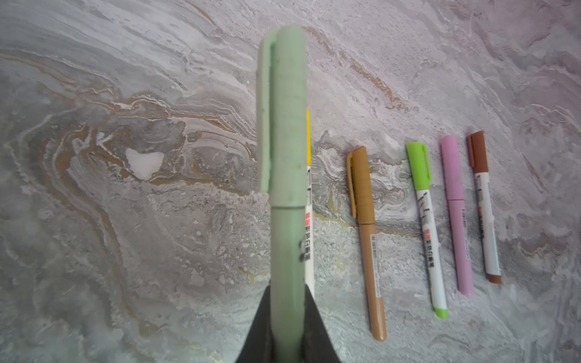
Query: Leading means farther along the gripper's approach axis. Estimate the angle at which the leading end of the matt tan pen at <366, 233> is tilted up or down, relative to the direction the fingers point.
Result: 56° up.
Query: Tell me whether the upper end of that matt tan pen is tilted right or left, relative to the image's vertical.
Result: Left.
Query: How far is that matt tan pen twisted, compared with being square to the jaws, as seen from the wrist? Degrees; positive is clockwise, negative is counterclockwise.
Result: -7
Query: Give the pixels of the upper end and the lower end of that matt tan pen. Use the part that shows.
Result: <353, 147> and <381, 341>
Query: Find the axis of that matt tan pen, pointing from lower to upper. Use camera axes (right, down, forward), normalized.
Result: [-0.11, -0.99, 0.11]
